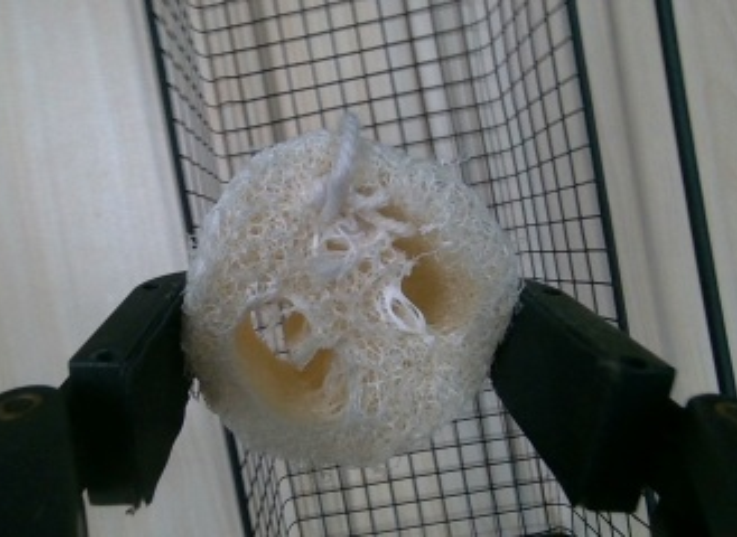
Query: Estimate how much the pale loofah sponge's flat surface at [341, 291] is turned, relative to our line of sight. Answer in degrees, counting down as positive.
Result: 11
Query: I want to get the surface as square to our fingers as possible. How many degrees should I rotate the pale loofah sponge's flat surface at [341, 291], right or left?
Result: Turn it 5 degrees left.
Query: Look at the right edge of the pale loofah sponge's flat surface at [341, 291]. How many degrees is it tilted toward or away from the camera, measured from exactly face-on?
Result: 11 degrees away.
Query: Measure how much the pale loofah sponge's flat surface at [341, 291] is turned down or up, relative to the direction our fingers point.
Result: 9 degrees up.
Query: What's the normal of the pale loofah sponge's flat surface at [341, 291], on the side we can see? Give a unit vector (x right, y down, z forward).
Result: [0.24, 0.15, -0.96]
